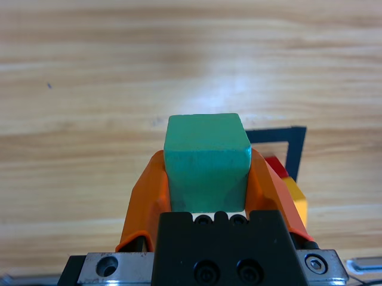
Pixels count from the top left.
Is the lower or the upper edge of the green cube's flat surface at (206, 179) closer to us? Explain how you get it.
Normal (right, down, forward): (0.01, 0.48, -0.87)
Result: the upper edge

